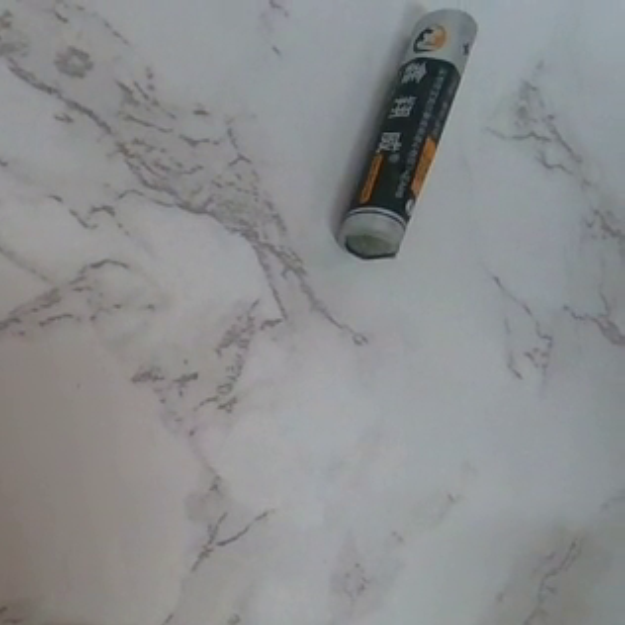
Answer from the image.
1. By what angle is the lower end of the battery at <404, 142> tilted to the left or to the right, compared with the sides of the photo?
Left by 21 deg.
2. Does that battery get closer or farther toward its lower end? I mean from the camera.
Closer.
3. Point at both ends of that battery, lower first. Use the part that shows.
<362, 257> and <454, 10>
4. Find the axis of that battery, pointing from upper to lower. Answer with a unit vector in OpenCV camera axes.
(-0.28, 0.85, -0.44)
